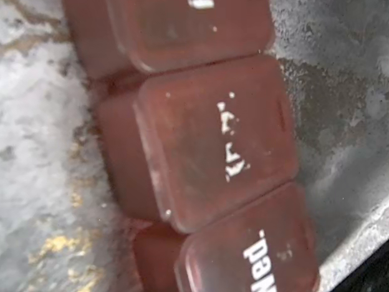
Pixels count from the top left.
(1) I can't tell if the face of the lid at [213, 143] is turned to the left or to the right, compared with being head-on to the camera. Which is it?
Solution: To the right
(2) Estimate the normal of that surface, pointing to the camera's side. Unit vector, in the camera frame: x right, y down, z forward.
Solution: x=0.55, y=-0.05, z=-0.84
